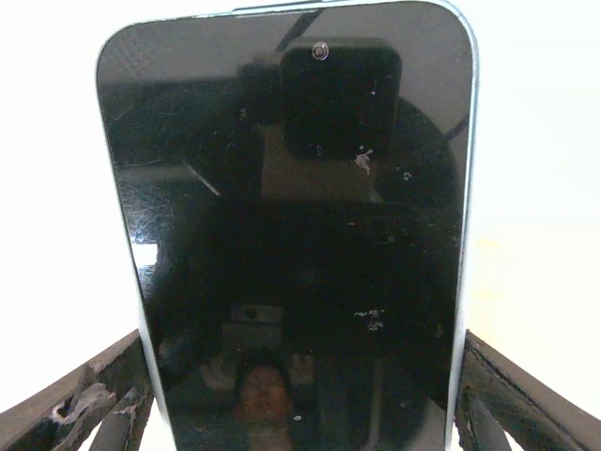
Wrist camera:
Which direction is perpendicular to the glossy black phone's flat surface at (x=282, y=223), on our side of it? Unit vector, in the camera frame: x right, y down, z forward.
[-0.07, 0.22, -0.97]
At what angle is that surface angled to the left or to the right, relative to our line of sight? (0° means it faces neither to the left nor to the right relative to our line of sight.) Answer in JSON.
{"direction": "left", "degrees": 7}
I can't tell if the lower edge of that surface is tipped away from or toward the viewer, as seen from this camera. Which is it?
Away.
